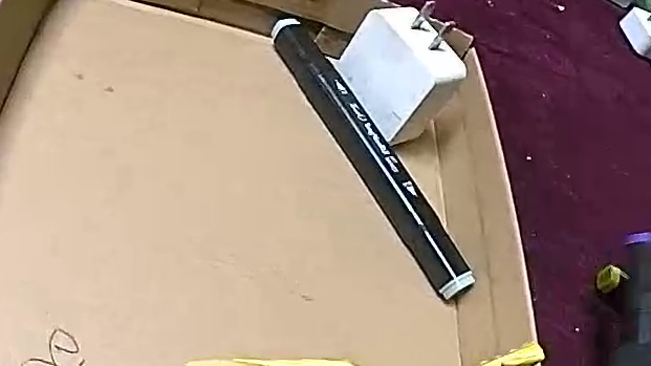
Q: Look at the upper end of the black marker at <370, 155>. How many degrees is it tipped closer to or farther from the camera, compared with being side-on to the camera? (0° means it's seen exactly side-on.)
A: farther by 20°
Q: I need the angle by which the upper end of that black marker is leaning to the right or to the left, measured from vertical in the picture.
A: left by 34°
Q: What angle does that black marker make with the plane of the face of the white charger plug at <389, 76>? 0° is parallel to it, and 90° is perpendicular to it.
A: 3°
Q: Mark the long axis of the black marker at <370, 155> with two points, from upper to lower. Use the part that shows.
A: <274, 16> and <461, 297>
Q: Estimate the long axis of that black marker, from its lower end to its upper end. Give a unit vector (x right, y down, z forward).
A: (-0.50, -0.80, 0.32)
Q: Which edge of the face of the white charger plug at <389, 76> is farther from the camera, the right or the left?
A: left
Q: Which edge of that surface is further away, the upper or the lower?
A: lower
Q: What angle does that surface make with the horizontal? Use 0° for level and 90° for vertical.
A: 86°
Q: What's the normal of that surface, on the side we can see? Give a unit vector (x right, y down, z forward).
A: (-0.71, 0.25, -0.66)
